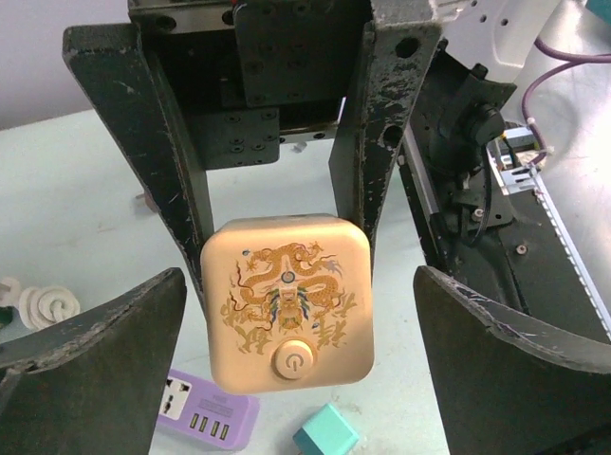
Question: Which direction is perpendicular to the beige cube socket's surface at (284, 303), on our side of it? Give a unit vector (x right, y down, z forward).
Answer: (0.09, 0.08, -0.99)

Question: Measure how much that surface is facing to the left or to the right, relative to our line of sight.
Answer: 3° right

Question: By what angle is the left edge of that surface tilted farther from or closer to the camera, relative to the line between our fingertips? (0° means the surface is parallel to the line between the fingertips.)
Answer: 5° closer

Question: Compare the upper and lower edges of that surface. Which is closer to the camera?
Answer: upper

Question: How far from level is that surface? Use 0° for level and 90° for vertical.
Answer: 37°

